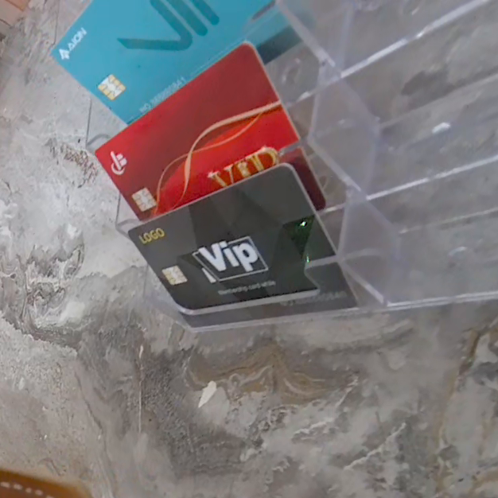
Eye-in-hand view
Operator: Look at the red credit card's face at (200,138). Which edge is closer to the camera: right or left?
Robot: the right edge
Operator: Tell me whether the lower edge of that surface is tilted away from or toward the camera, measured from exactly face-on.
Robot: away from the camera
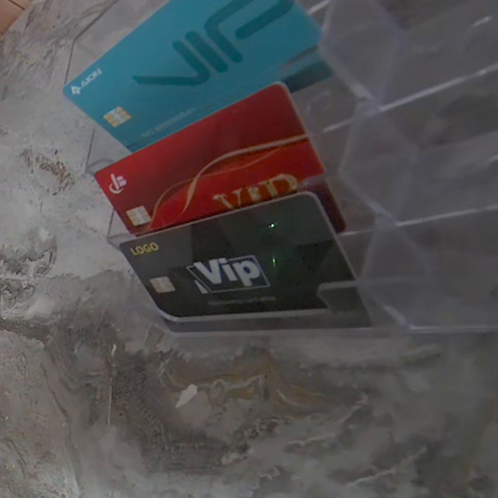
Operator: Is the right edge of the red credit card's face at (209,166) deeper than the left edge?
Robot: no
